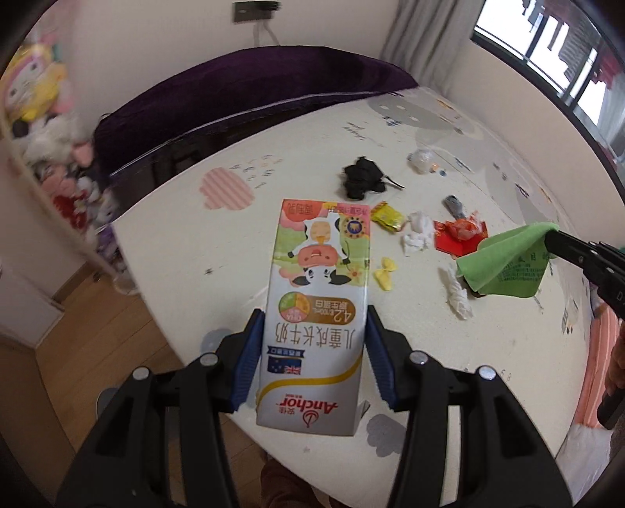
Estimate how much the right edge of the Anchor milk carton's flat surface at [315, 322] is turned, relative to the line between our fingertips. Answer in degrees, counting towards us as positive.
3

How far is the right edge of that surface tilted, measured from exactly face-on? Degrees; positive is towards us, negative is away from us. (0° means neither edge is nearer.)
1

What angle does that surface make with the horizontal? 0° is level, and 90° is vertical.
14 deg

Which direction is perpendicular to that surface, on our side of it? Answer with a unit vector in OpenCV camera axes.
x=-0.04, y=-0.31, z=-0.95

